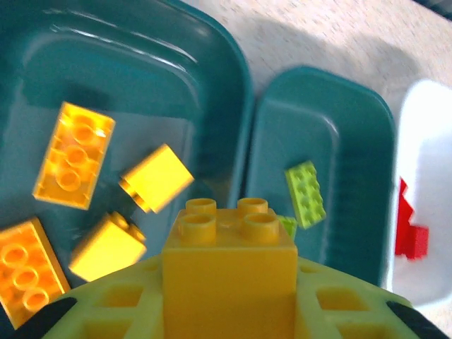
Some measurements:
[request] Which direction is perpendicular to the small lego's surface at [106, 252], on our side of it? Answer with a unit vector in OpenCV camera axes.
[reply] [0.44, 0.05, -0.90]
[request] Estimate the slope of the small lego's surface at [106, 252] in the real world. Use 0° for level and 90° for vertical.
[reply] 2°
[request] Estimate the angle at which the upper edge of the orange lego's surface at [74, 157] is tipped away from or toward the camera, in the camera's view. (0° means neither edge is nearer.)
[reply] 0°
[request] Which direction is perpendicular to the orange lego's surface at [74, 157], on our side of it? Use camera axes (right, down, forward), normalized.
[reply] [0.42, 0.03, -0.91]
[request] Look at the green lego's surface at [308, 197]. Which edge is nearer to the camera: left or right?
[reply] the left edge
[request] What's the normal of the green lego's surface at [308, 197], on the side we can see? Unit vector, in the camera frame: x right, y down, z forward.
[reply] [0.39, 0.05, -0.92]
